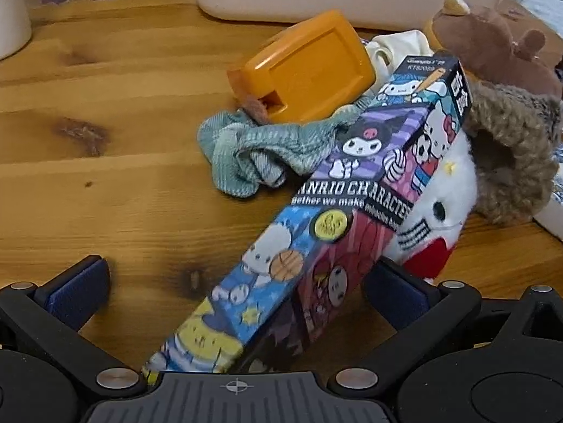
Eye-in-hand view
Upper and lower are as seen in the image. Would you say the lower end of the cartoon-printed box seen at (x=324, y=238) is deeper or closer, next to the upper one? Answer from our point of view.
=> Closer
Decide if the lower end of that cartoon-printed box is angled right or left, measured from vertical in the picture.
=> Left
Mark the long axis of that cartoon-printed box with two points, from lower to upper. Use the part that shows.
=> (x=174, y=403) and (x=456, y=58)
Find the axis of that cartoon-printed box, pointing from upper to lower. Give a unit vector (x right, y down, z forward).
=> (-0.64, 0.73, -0.24)
